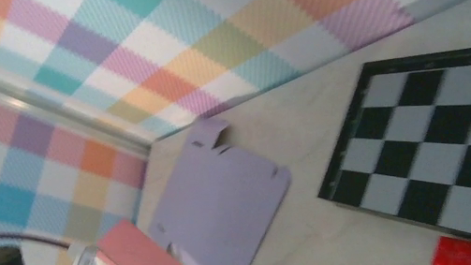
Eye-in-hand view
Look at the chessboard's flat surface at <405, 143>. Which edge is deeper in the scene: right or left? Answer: the left edge
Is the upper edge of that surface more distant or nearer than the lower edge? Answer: more distant
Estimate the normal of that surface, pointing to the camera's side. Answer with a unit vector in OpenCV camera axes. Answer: x=-0.73, y=-0.36, z=-0.59
